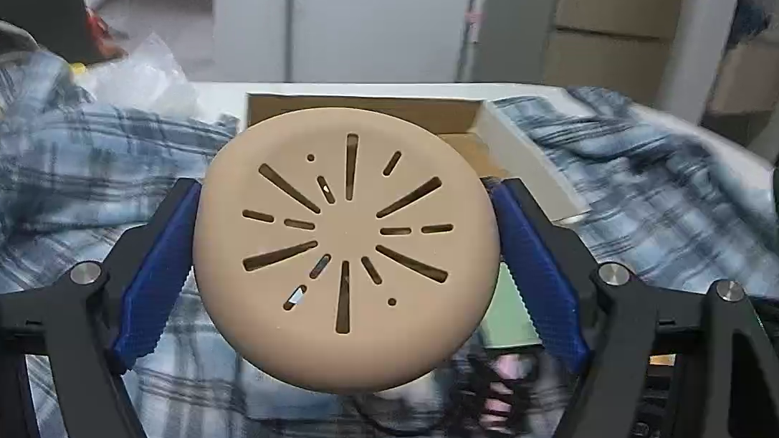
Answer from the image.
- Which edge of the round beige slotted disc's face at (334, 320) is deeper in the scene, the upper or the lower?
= Upper.
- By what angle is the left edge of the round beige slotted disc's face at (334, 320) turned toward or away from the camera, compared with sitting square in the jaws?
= 2 deg toward.
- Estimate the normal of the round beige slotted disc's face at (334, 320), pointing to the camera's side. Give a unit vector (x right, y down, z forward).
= x=0.12, y=-0.45, z=-0.88
